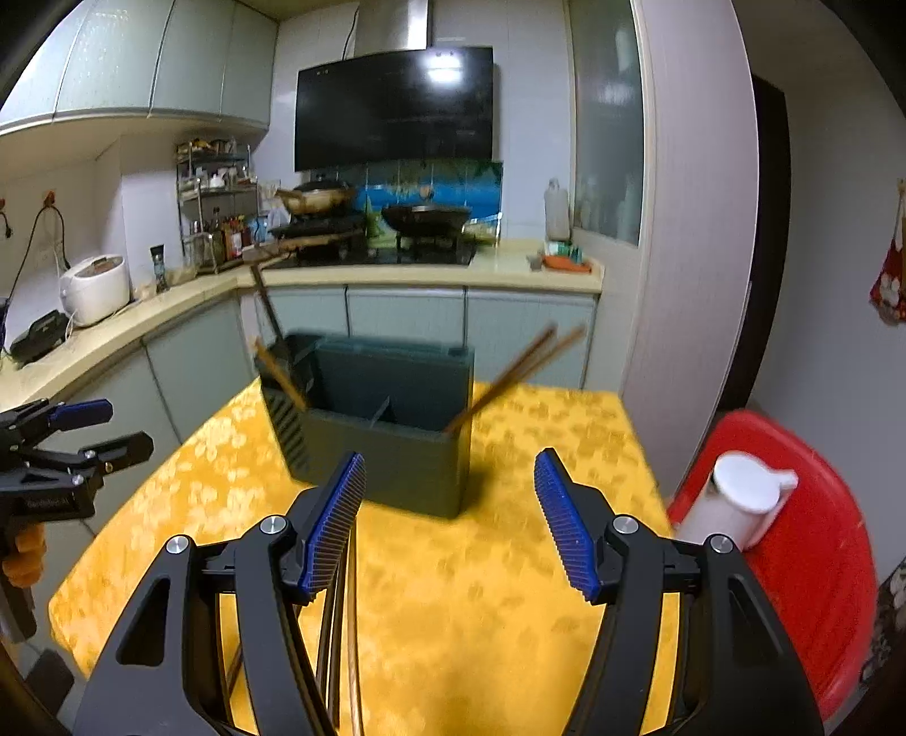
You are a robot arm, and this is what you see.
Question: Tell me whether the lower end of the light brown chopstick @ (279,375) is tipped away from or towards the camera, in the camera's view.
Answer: Away from the camera.

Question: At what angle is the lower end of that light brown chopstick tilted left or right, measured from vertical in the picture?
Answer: Right by 37 deg.

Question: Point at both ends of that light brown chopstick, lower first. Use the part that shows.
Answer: (306,410) and (253,340)

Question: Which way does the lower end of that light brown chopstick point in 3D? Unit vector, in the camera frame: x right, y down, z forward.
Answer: [0.17, 0.65, 0.74]

